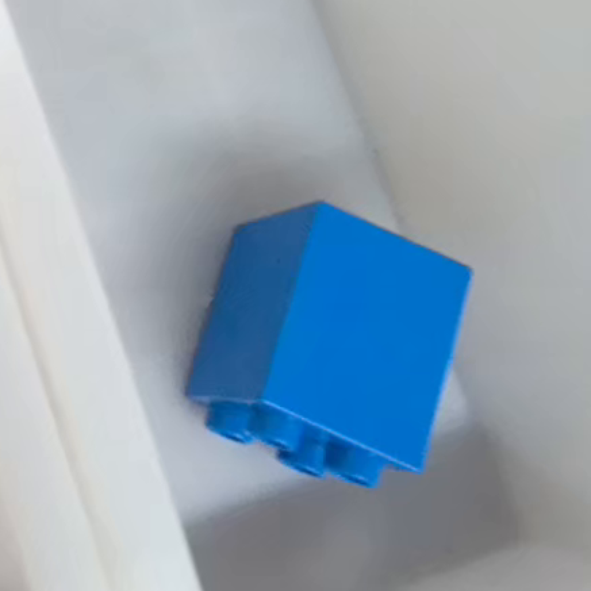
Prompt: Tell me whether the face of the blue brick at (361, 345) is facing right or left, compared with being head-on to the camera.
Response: Right.

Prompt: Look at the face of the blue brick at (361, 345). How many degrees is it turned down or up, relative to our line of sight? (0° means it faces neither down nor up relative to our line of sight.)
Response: Up by 4 degrees.

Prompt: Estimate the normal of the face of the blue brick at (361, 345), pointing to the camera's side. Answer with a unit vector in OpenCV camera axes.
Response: [0.51, -0.09, -0.85]

